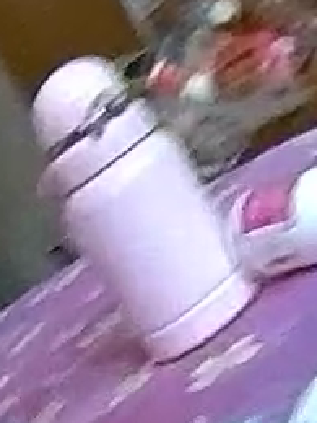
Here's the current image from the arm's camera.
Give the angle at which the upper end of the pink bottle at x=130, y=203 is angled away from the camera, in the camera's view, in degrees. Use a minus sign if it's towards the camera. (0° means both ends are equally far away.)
-4
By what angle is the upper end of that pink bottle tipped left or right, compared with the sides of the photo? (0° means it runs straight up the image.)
29° left
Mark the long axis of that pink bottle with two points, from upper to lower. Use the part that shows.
x=58, y=69 and x=209, y=336
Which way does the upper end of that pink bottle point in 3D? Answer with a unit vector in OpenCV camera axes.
(-0.53, -0.84, -0.10)
